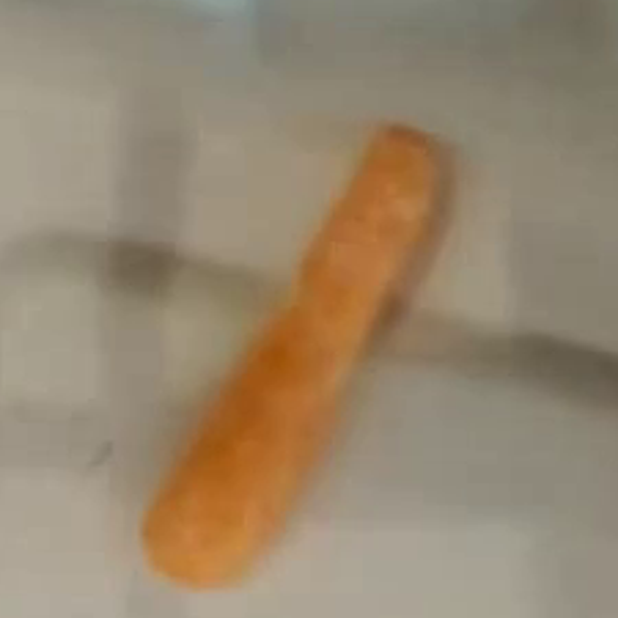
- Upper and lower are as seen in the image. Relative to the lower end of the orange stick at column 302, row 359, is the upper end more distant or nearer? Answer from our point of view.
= nearer
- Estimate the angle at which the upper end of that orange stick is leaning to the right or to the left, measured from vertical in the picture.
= right by 28 deg
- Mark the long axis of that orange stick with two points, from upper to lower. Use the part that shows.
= column 424, row 134 and column 180, row 584
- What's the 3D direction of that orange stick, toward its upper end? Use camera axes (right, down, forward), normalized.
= x=0.46, y=-0.84, z=-0.28
